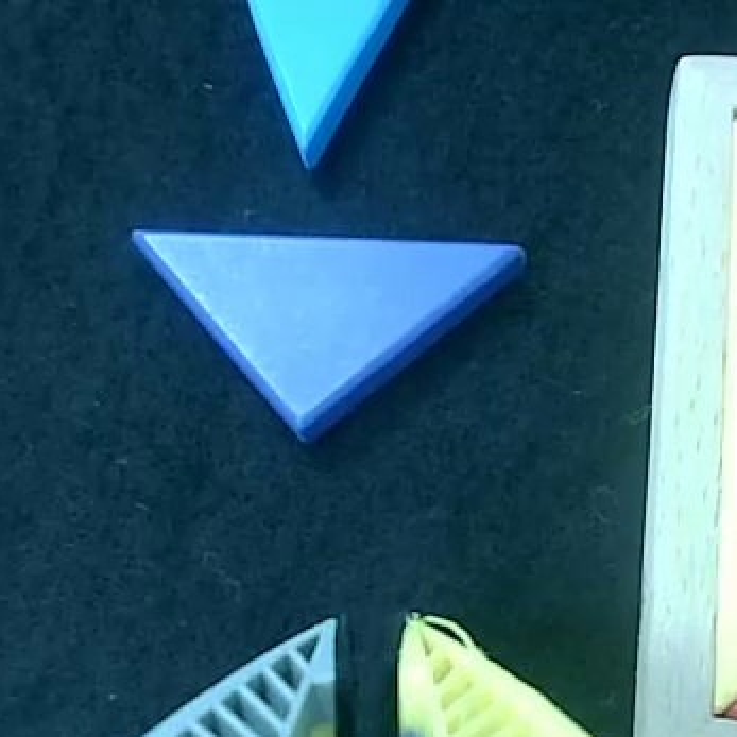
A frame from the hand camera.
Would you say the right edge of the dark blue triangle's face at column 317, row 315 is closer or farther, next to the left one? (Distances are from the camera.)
closer

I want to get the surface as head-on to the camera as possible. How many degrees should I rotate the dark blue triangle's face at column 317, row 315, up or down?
turn it down by 25 deg

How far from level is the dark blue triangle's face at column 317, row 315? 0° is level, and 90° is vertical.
1 deg

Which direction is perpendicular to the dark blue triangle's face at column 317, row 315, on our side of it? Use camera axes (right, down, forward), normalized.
x=-0.11, y=-0.37, z=-0.92

